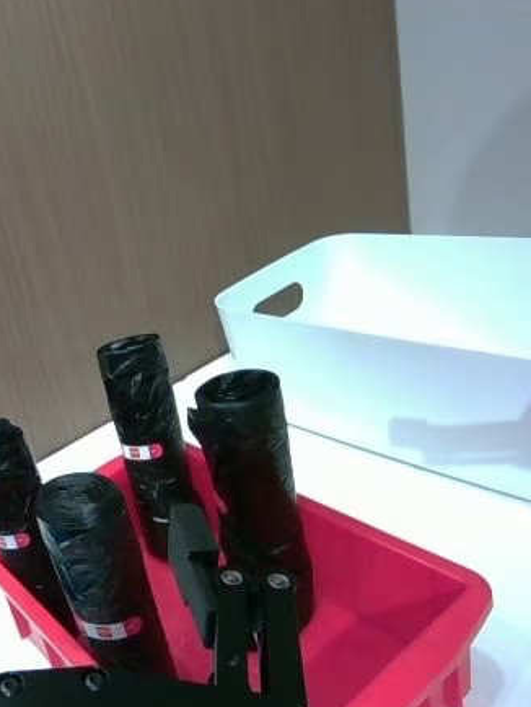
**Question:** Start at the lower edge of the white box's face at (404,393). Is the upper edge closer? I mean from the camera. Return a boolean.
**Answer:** true

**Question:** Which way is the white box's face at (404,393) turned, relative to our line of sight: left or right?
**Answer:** left

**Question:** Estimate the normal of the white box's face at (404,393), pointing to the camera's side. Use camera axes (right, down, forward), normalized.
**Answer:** x=-0.62, y=0.49, z=-0.62

